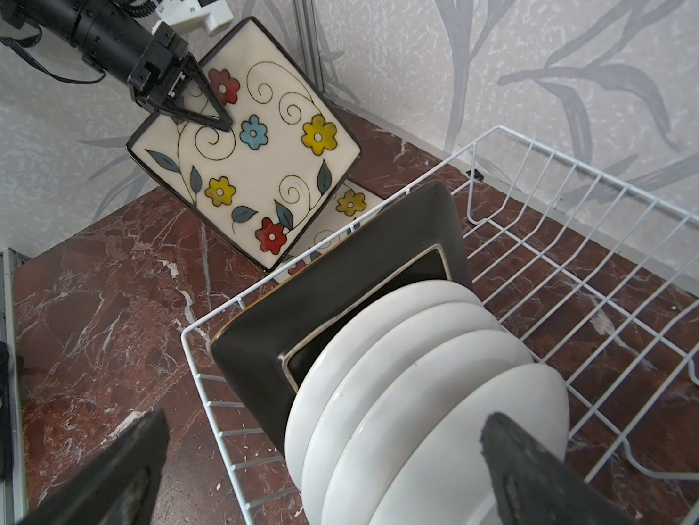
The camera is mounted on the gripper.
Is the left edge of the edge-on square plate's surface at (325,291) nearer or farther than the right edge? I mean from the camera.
nearer
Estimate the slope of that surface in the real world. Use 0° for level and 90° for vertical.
42 deg
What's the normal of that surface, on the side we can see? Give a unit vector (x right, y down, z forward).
(0.31, -0.01, -0.95)
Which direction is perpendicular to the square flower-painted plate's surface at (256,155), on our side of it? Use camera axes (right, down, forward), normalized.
(0.46, 0.15, -0.87)
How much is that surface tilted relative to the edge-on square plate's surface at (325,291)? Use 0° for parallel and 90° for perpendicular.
14 deg
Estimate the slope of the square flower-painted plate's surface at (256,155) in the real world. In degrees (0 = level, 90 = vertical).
55 deg
